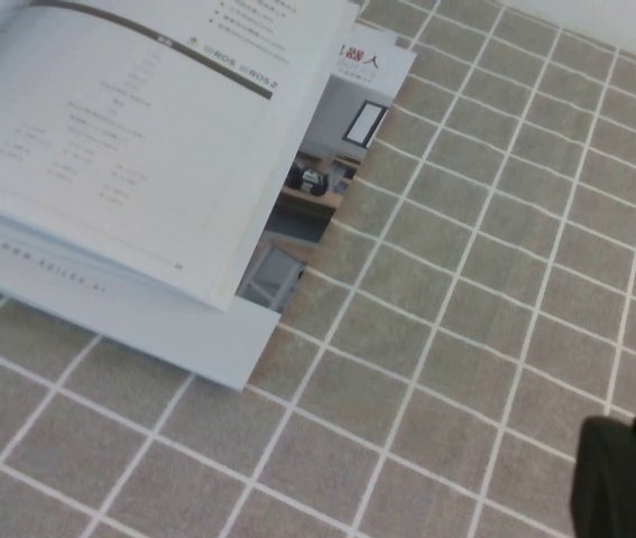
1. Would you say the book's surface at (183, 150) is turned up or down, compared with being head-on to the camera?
Up.
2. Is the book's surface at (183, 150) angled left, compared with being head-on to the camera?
Nope.
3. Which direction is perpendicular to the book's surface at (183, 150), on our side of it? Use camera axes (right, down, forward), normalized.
[0.38, -0.51, -0.77]
